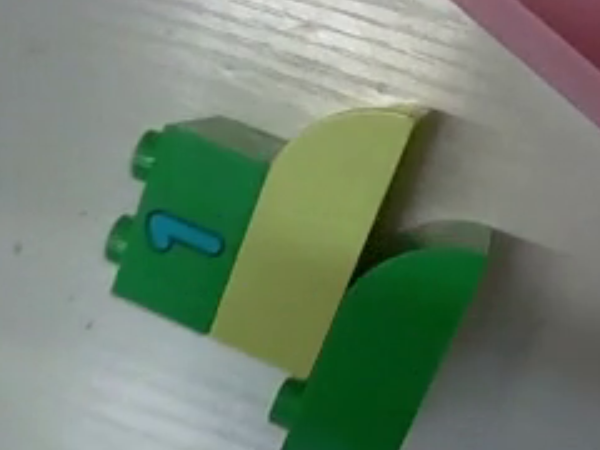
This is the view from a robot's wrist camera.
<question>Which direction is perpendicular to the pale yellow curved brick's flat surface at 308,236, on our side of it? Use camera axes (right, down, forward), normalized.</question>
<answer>x=-0.21, y=0.14, z=-0.97</answer>
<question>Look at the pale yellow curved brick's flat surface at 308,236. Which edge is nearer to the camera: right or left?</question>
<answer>Right</answer>
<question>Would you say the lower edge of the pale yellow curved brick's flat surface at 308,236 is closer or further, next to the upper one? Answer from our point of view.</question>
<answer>Further</answer>
